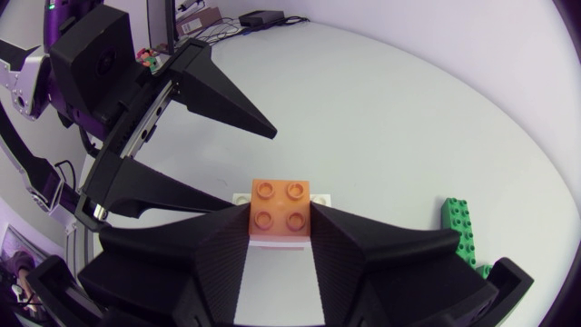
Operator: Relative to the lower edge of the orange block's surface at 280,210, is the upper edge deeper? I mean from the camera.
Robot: yes
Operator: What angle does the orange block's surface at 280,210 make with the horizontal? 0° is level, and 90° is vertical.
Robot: 16°
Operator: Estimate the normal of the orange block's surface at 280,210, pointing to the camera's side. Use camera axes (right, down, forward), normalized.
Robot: x=0.03, y=-0.42, z=-0.91
